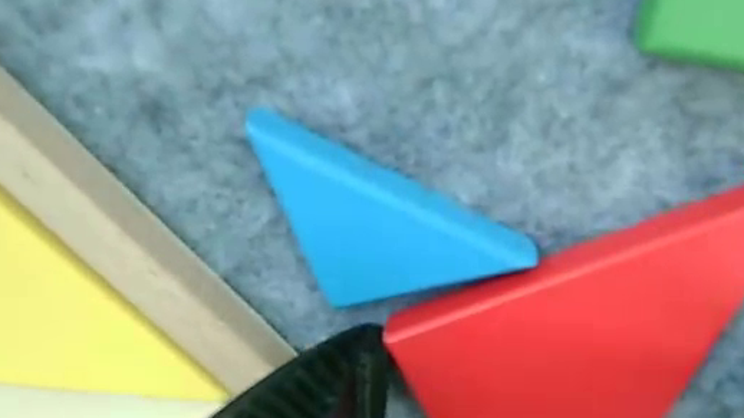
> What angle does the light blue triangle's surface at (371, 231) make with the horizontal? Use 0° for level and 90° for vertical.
2 deg
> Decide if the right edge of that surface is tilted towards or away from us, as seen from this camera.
Towards
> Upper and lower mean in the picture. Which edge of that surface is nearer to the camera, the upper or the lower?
Upper
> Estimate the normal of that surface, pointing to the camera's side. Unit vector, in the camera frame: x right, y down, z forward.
[-0.15, 0.46, -0.88]
